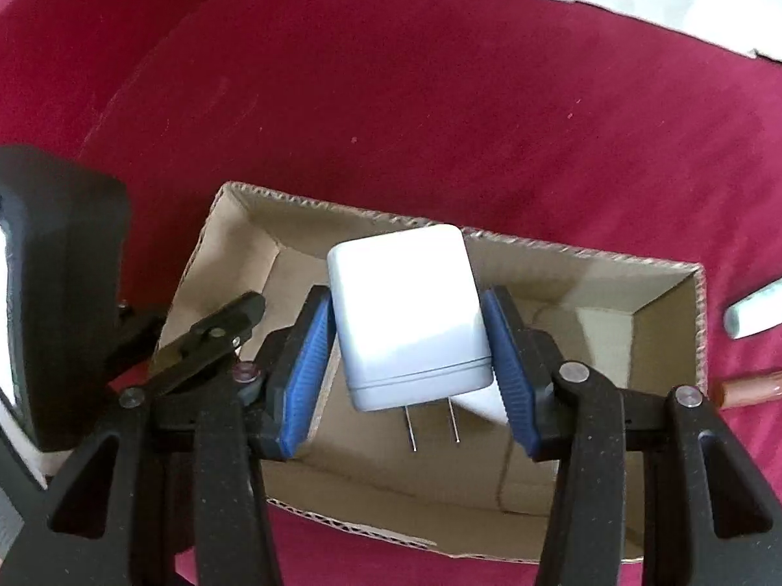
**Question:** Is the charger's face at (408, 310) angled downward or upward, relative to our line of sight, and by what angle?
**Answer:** Up by 6°.

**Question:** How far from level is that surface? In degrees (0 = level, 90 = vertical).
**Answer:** 9°.

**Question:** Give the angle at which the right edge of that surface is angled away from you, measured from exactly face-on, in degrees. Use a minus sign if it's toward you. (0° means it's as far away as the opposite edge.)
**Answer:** -1

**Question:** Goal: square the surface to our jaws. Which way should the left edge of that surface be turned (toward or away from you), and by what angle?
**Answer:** Turn it toward me by 1°.

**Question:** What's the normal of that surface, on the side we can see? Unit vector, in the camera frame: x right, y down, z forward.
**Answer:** [-0.06, -0.14, -0.99]

